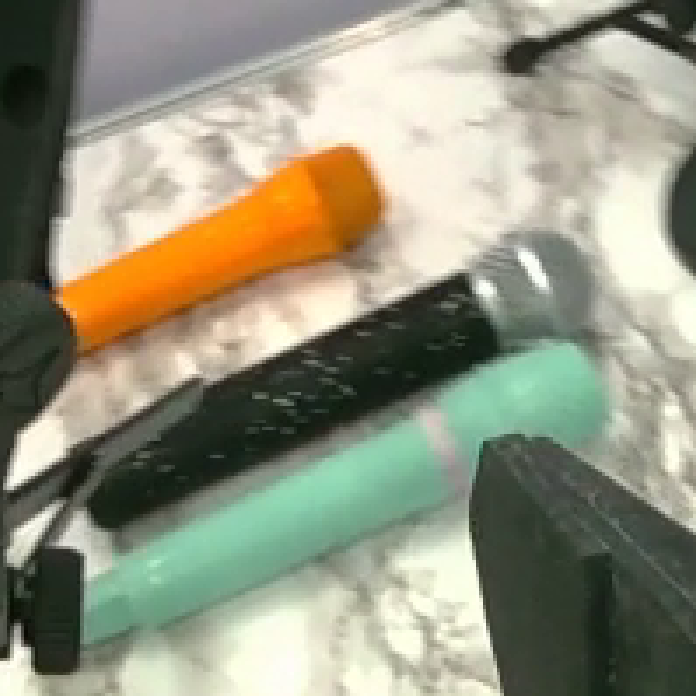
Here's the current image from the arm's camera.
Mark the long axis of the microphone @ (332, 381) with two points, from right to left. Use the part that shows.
(583, 257) and (85, 503)

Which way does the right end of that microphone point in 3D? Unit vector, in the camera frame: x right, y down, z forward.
(0.89, -0.45, 0.00)

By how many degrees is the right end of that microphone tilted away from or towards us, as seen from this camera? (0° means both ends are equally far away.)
1 degree towards us

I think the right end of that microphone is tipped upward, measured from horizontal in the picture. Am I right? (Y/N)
Y

